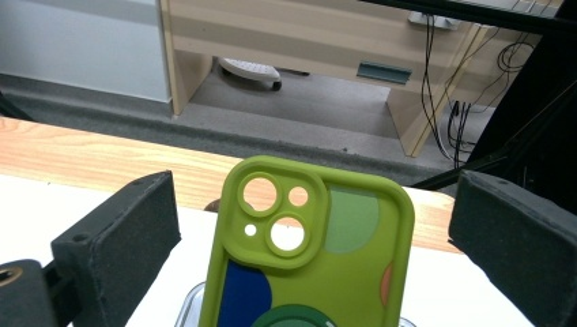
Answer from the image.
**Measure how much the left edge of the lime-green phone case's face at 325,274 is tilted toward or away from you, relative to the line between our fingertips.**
0°

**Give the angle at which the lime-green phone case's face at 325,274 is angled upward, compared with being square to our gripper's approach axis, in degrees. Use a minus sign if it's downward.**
20

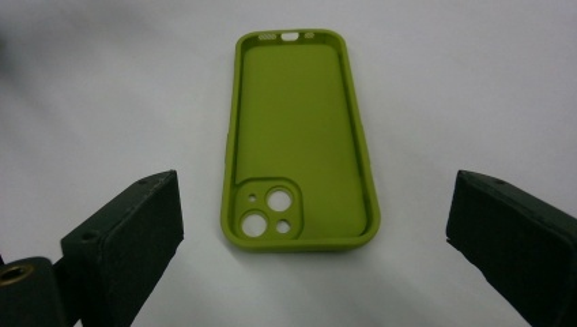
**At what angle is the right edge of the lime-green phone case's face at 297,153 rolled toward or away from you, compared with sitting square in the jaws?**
1° toward

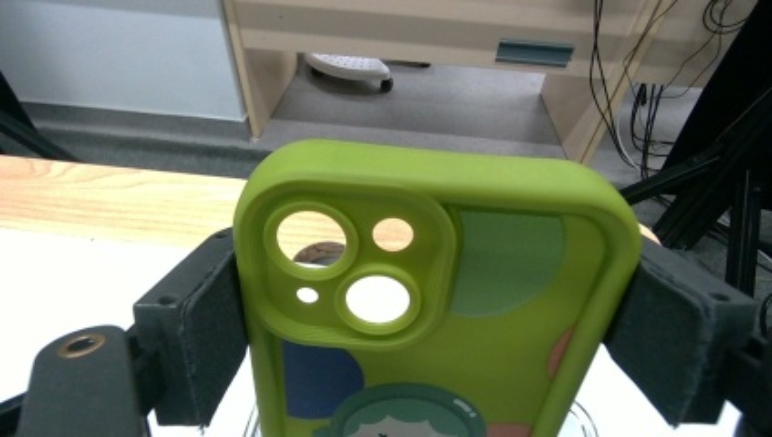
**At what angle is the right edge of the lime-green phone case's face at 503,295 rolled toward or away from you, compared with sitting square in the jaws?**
1° toward

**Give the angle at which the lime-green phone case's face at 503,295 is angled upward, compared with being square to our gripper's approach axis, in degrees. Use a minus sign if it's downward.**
-9

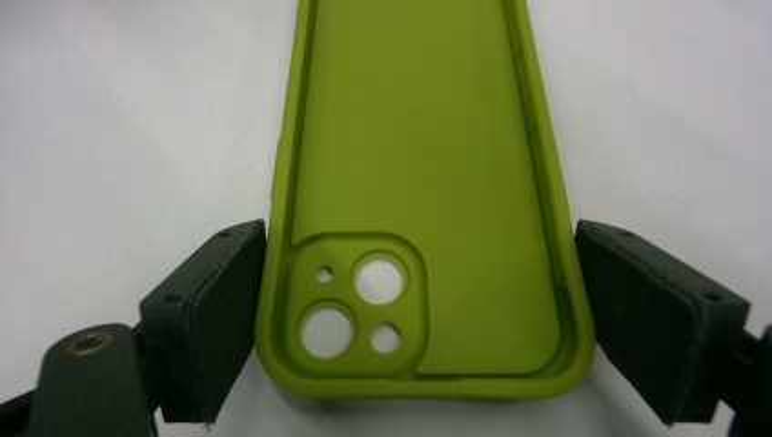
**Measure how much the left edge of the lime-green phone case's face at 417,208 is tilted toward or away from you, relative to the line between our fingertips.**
0°

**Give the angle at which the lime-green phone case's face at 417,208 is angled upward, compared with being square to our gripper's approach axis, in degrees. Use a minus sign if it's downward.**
41

